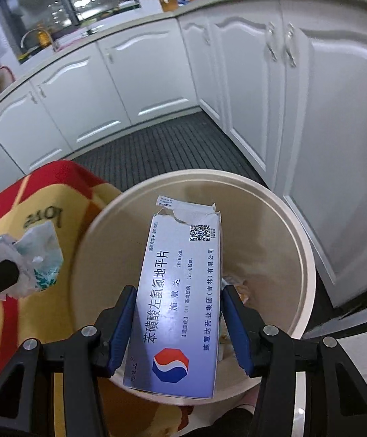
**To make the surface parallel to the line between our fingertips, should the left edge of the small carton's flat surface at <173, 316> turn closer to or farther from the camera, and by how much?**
turn it closer to the camera by 10 degrees

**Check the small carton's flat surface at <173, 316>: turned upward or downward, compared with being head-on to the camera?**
upward

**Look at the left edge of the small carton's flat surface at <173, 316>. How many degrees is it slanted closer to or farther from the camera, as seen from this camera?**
farther from the camera by 10 degrees

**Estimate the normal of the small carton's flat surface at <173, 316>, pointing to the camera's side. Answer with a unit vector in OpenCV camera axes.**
x=-0.13, y=-0.65, z=-0.75

